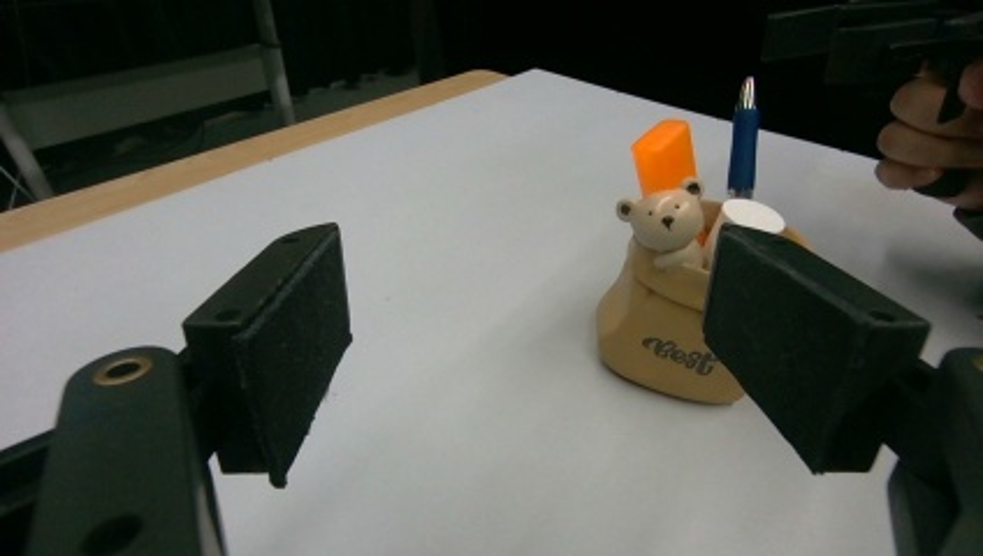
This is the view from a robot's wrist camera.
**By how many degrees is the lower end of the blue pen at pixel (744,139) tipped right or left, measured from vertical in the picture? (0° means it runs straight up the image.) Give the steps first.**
Ends: lower (740,198); upper (749,77)
Result: 5° left.

